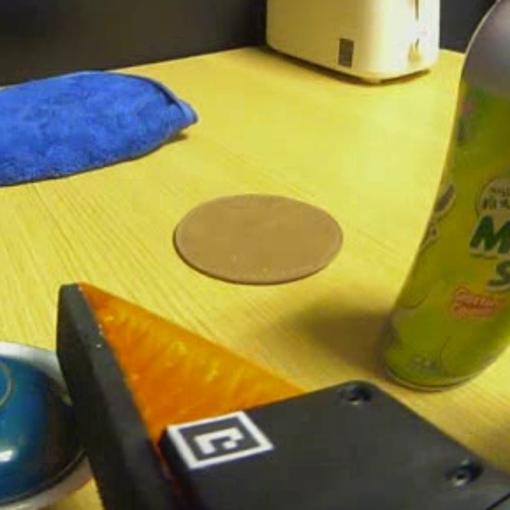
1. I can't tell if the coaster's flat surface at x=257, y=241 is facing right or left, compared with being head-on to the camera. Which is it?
Right.
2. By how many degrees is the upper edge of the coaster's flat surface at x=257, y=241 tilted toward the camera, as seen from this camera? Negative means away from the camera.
-55
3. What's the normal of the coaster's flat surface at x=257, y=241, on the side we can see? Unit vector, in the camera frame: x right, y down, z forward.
x=0.11, y=-0.80, z=-0.59
